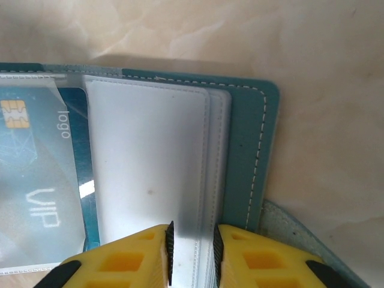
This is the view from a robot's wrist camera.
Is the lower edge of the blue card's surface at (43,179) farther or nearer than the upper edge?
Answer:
Farther
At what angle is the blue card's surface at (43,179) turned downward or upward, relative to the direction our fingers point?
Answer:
7° upward
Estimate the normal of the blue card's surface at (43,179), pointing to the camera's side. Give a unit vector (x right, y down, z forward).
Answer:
x=0.15, y=0.32, z=-0.94
